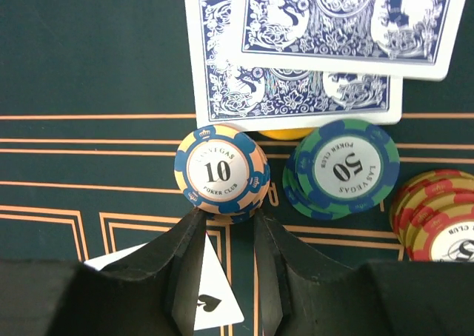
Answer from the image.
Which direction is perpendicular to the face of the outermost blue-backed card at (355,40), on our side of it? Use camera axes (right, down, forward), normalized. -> x=-0.14, y=0.15, z=-0.98
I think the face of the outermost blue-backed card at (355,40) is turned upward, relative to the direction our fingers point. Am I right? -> yes
